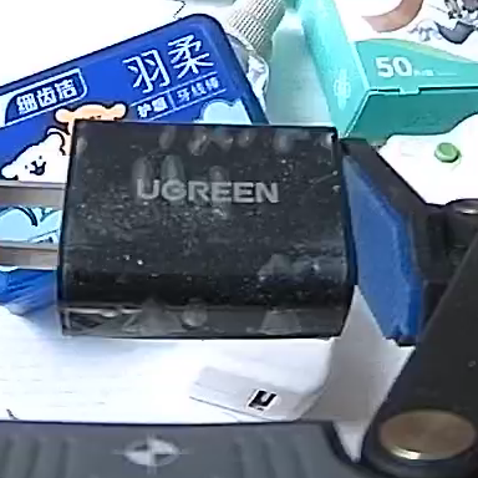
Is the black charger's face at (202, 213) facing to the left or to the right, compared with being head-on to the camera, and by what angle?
4° to the right.

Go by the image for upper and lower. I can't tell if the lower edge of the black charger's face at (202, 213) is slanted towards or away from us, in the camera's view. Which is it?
Towards us.

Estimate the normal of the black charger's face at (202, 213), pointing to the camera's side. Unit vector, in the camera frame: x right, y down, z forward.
(0.09, -0.50, -0.86)

